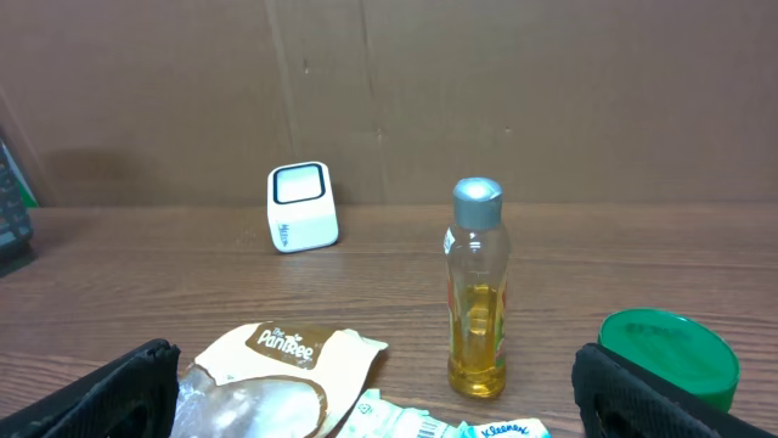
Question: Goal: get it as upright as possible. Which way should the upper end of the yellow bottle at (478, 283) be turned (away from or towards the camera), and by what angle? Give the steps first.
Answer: Ends: upper (478, 178); lower (477, 397)
Axis, lower to upper (right, down, forward): x=-0.07, y=-0.94, z=-0.32
Up: x=-0.11, y=-0.90, z=-0.43
Result: Turn it 7 degrees towards the camera.

